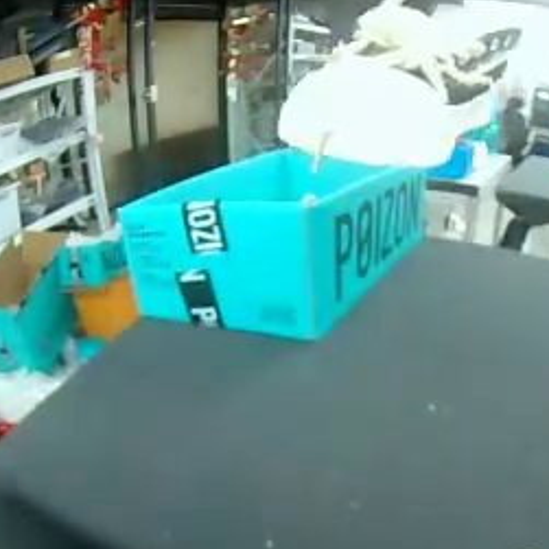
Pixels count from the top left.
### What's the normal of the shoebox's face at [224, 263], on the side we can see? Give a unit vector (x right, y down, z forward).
[-0.51, 0.38, -0.78]

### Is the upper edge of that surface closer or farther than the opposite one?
closer

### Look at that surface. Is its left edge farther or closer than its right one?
farther

